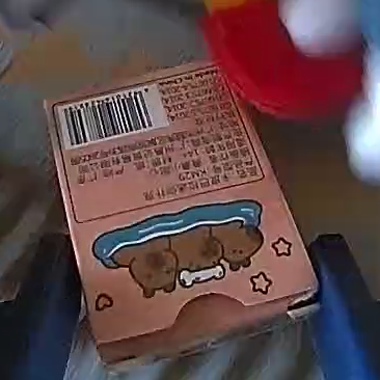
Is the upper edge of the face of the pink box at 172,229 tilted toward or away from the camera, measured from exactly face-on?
Away

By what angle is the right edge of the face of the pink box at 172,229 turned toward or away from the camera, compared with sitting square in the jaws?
5 deg toward

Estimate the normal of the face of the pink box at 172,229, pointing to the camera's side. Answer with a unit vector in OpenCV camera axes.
[-0.07, -0.42, -0.90]

